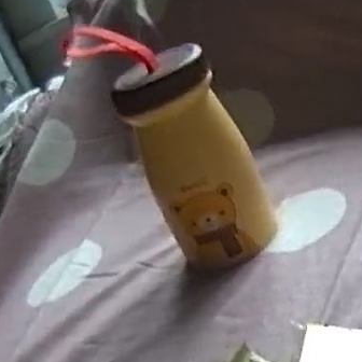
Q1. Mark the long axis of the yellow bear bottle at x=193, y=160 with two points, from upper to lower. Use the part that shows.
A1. x=151, y=56 and x=239, y=263

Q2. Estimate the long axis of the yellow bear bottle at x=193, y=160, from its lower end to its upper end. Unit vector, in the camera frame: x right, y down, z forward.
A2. [-0.41, -0.86, -0.32]

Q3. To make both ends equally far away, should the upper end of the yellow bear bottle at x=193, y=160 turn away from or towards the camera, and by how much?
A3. turn it 18 degrees away from the camera

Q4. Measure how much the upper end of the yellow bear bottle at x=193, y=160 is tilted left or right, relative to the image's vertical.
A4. 23 degrees left

